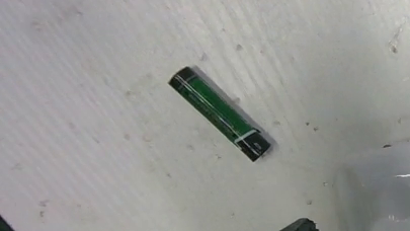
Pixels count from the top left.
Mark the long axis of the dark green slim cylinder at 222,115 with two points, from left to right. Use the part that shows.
176,73 and 264,154
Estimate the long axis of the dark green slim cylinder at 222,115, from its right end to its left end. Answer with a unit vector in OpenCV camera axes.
[-0.71, -0.70, 0.10]
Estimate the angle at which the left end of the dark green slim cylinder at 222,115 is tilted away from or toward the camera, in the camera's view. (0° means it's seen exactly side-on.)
away from the camera by 4°
